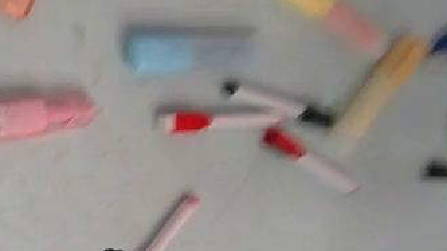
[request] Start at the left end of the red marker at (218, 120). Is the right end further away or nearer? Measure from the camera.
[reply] further away
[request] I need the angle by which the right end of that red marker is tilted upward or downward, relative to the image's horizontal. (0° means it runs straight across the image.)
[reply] 3° upward
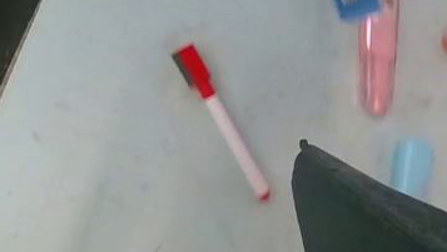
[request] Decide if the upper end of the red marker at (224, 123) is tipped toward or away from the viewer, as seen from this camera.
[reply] toward the viewer
